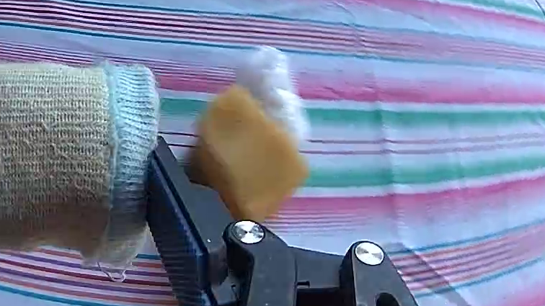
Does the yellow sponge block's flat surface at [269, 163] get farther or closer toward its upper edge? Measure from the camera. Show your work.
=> Normal (right, down, forward): (0.22, -0.47, -0.85)
Result: farther
